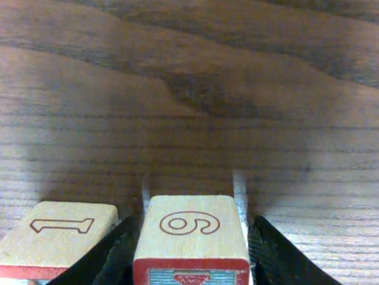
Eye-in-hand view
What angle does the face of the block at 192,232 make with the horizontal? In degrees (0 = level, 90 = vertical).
86 degrees
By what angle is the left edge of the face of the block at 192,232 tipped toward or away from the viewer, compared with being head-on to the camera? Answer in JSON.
{"direction": "away", "degrees": 1}
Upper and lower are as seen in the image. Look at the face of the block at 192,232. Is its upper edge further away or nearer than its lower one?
further away
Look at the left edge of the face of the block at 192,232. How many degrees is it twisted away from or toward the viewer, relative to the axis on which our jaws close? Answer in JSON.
{"direction": "away", "degrees": 1}
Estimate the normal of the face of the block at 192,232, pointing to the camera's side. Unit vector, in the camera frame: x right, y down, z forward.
[-0.02, -0.92, -0.39]
